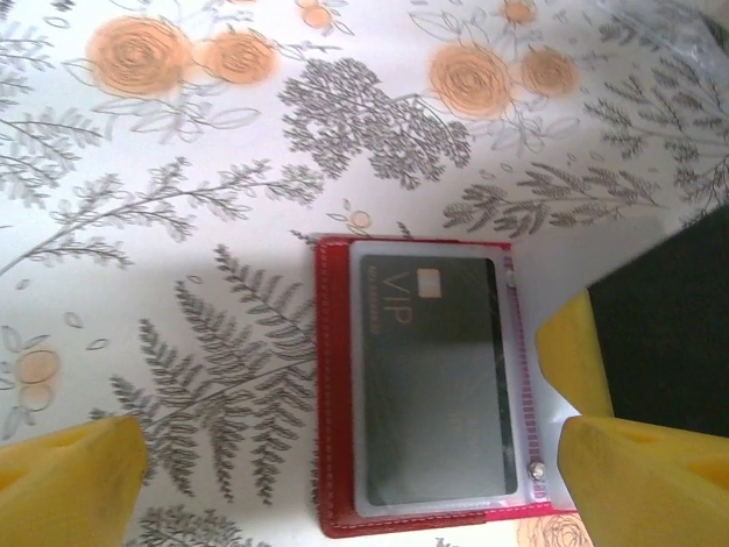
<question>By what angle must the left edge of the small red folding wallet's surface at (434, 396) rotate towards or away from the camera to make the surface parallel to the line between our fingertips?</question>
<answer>Turn it away from the camera by 11°</answer>
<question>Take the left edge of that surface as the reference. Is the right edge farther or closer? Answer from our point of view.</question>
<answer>Farther</answer>
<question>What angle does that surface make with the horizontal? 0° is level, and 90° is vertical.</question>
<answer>2°</answer>
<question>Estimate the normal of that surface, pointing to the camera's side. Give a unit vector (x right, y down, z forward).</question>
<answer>x=0.19, y=-0.24, z=-0.95</answer>
